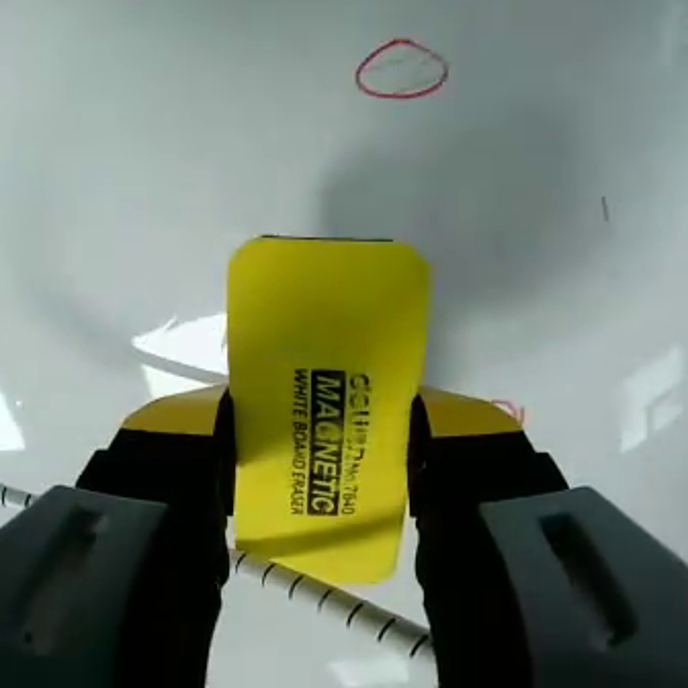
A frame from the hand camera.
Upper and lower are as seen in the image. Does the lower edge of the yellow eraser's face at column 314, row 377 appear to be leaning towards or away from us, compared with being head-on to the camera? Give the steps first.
Normal (right, down, forward): (0.04, 0.22, -0.98)
Result: away from us
